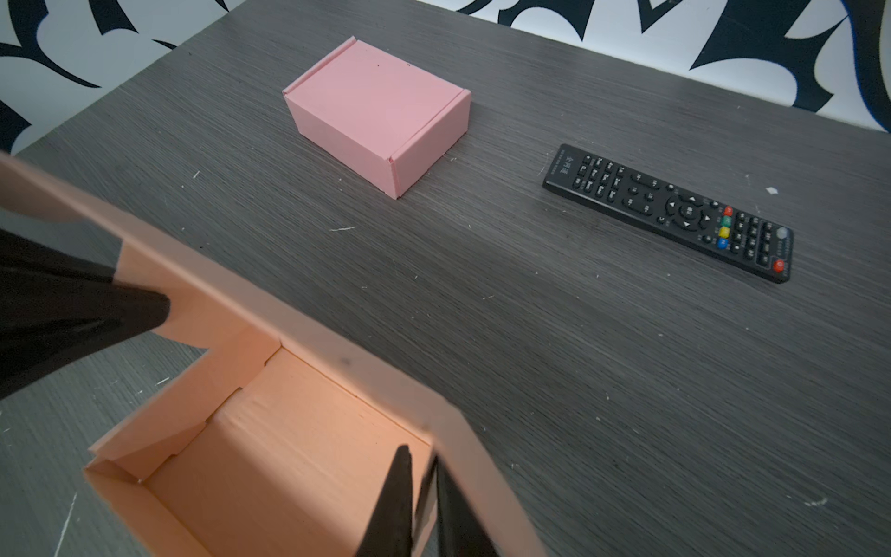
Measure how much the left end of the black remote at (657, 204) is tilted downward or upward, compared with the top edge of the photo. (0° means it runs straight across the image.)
23 degrees upward
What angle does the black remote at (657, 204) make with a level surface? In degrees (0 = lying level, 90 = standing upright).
5 degrees
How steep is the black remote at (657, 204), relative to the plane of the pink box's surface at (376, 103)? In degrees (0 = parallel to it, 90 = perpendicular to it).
4 degrees
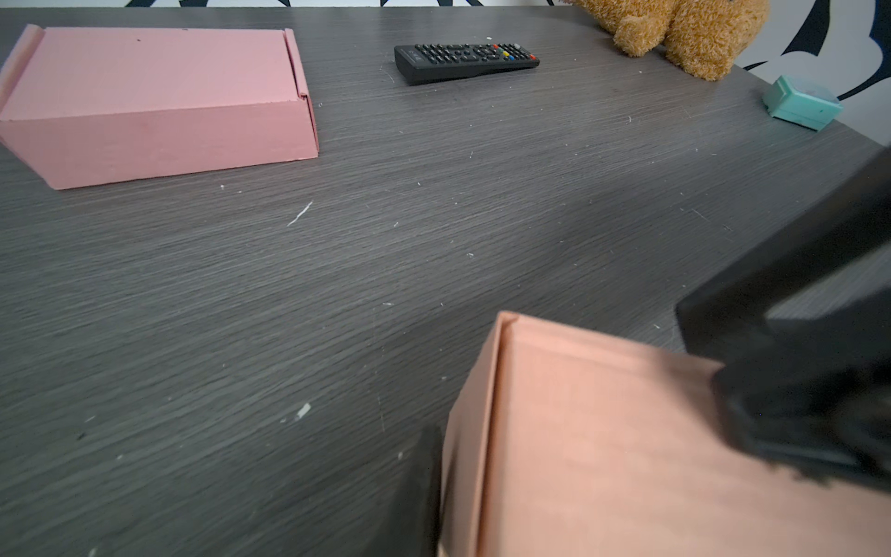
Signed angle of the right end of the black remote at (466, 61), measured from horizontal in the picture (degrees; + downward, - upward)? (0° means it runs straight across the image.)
-5
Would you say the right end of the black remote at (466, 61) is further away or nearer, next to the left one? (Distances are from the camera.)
Further away
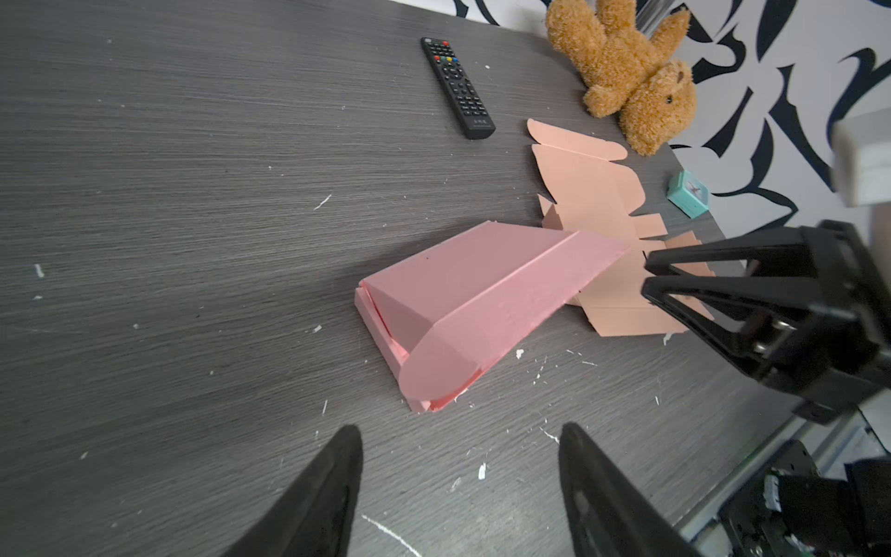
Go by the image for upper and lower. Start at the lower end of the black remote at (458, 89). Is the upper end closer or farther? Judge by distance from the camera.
Farther
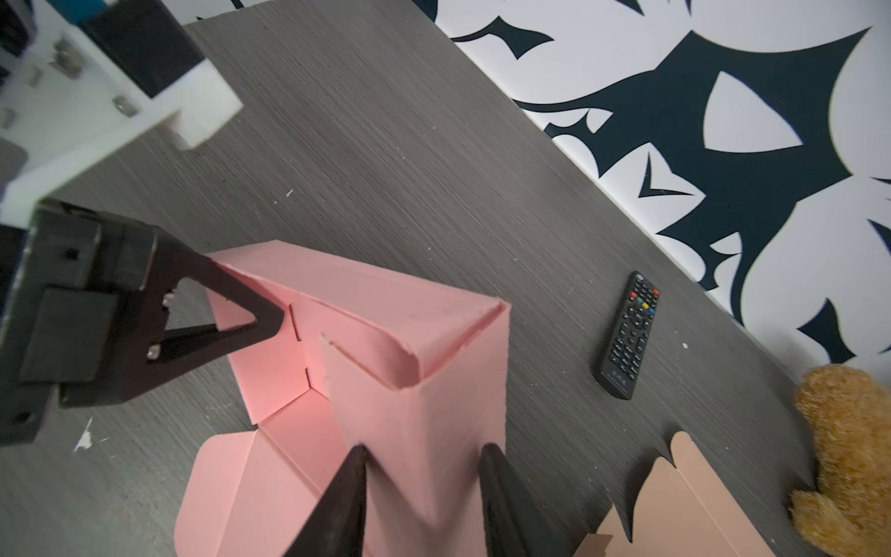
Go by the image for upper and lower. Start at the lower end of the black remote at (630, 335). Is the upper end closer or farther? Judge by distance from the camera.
Farther
